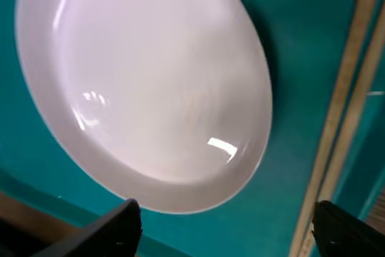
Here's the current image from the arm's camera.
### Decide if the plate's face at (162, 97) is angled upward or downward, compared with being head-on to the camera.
Downward.

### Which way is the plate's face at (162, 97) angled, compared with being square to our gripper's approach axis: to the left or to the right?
To the left.

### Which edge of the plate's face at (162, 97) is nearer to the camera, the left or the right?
The right edge.

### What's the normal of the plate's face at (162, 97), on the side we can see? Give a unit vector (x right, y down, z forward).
(-0.45, 0.39, -0.81)

